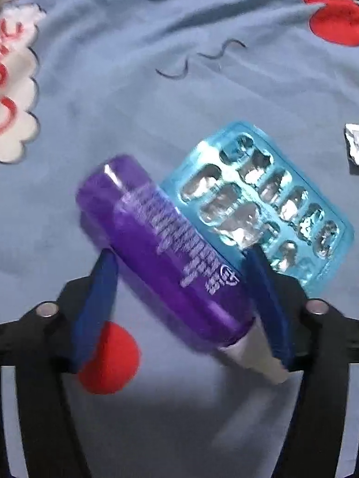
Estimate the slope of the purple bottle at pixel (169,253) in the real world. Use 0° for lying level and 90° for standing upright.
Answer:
3 degrees
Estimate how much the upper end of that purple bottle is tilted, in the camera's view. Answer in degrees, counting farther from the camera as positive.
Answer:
-2
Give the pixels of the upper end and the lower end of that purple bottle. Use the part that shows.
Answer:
(99,167) and (244,335)
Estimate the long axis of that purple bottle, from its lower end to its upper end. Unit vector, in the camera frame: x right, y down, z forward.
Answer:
[-0.65, -0.76, -0.02]
